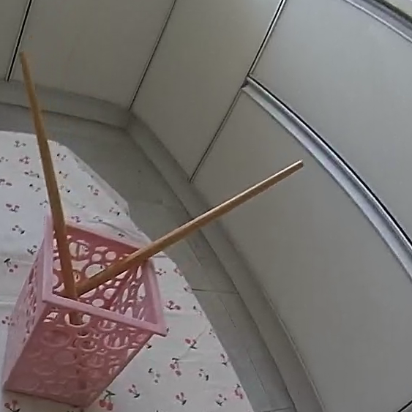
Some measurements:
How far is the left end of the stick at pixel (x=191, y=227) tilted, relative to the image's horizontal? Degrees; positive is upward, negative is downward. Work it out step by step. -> Ends: left (x=75, y=291); right (x=302, y=162)
Result: -30
